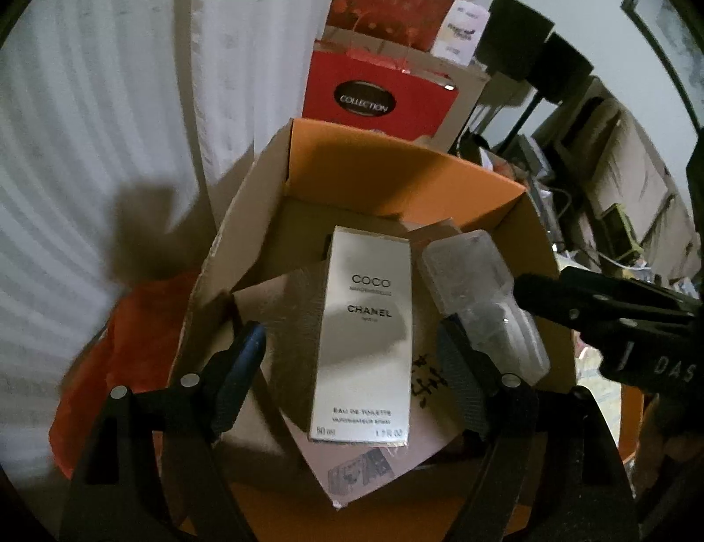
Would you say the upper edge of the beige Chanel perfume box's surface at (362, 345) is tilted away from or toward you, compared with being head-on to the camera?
away from me

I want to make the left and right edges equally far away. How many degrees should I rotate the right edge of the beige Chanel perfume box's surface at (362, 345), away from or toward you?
turn it toward me by 15 deg

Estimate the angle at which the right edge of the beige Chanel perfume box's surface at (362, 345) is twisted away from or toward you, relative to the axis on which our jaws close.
away from me by 11 deg

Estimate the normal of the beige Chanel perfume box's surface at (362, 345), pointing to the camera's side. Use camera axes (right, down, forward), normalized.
(0.21, -0.43, -0.88)

